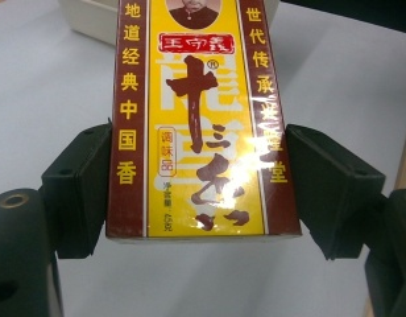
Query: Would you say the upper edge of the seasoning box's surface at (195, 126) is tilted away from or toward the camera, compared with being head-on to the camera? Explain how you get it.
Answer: Normal (right, down, forward): x=0.17, y=-0.33, z=-0.93
Result: Away.
